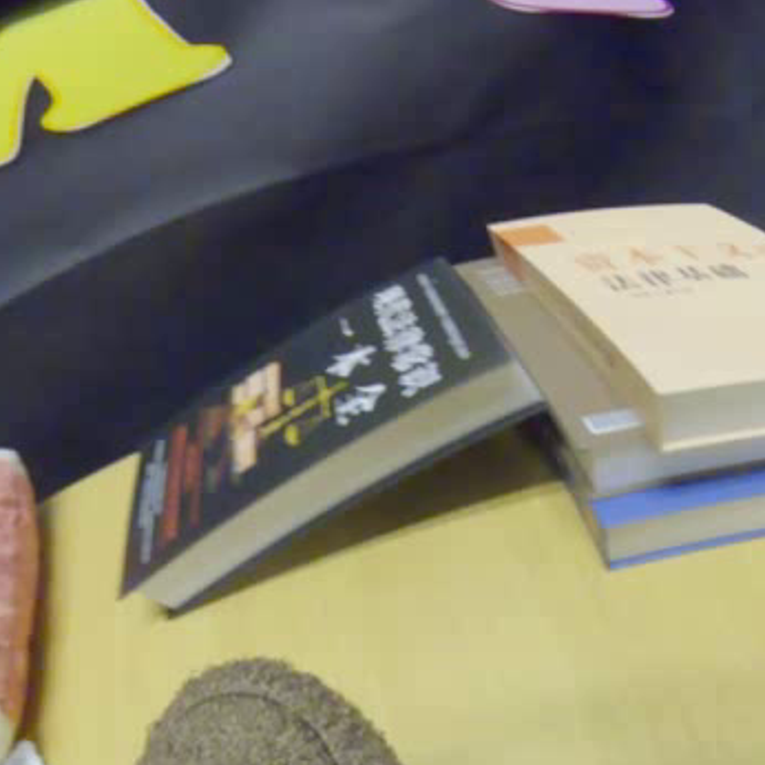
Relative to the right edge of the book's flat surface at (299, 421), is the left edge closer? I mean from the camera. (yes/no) No.
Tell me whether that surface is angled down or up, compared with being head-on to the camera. Up.
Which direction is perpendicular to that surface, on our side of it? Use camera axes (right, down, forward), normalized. (-0.56, -0.64, -0.52)
